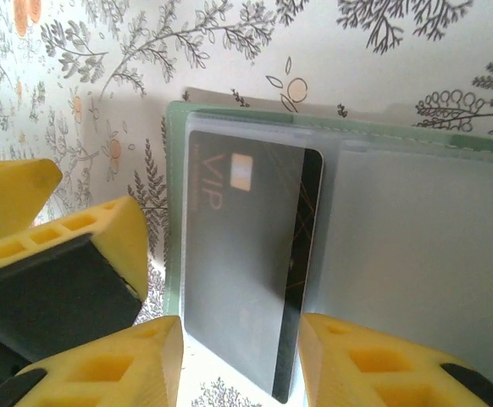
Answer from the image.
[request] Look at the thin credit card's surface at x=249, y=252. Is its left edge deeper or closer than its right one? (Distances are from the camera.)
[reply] deeper
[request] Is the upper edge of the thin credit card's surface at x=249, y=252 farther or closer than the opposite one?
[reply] closer
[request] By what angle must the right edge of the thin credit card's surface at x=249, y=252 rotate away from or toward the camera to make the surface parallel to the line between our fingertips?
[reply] turn it 43° away from the camera
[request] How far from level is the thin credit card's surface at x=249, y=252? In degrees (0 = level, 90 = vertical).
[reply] 2°
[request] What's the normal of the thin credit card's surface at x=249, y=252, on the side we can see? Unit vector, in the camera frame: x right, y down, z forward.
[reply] (-0.66, 0.17, -0.73)
